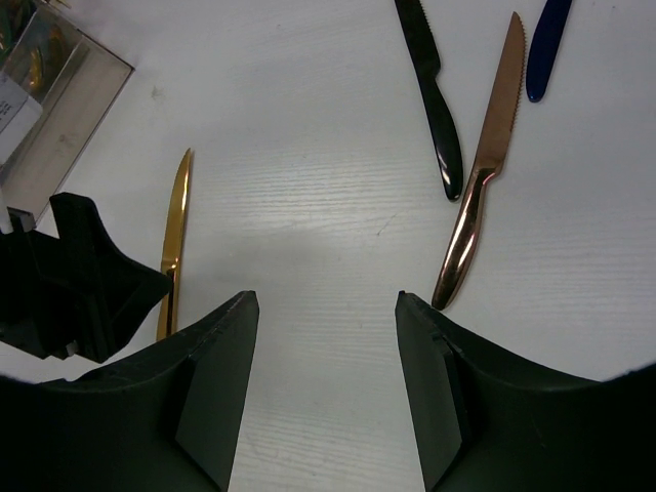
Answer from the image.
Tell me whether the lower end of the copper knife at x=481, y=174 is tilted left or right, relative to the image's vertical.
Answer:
left
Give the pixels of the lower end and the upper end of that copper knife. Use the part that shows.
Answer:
x=442, y=310 and x=528, y=13
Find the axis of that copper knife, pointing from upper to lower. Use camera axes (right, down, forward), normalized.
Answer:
[-0.29, 0.96, -0.03]
